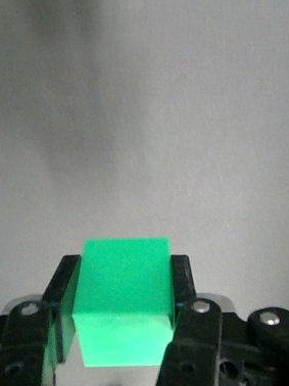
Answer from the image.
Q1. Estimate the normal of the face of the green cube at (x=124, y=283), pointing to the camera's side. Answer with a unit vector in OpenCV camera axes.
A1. x=-0.01, y=-0.75, z=-0.66

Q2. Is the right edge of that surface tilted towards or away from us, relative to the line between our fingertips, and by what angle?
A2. away by 1°

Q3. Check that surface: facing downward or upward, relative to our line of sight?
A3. up

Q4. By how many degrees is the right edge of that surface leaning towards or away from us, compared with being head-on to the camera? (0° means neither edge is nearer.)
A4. towards by 3°

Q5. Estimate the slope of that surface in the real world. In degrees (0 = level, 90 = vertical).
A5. 86°

